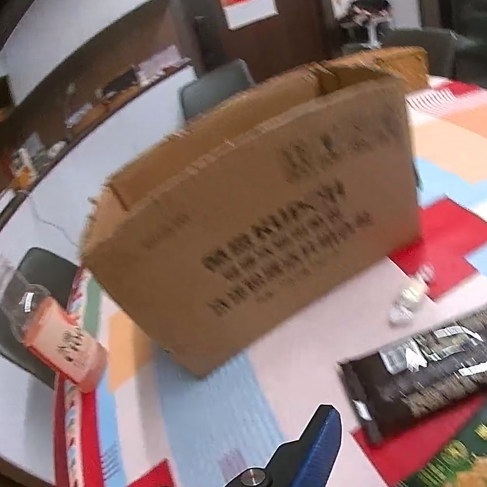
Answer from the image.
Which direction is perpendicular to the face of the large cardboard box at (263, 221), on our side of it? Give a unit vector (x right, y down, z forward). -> [0.24, 0.49, -0.84]
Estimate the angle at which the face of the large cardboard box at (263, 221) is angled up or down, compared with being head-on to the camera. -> down by 28 degrees
